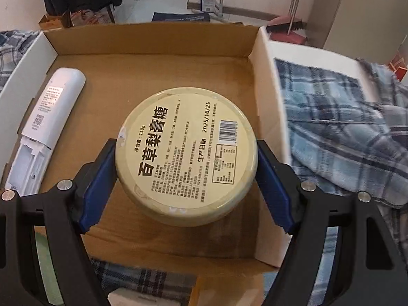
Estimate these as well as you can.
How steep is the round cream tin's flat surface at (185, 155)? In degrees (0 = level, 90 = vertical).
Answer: 3°
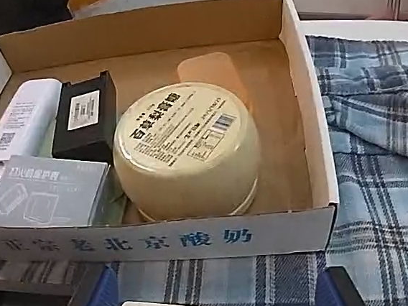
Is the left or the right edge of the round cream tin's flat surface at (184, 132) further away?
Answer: The left edge
